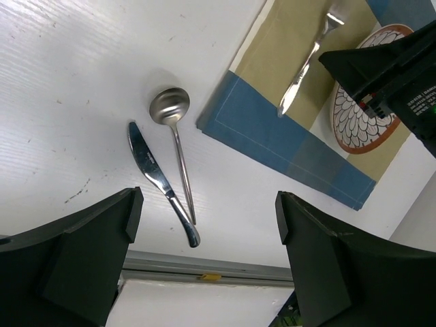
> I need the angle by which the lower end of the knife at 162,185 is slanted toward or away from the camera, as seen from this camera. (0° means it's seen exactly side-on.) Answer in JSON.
{"direction": "away", "degrees": 36}
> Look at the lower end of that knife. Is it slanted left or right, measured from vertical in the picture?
Right.
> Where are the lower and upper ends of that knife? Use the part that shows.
201,243 and 123,126
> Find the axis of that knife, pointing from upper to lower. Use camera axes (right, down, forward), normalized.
(0.35, 0.74, 0.57)
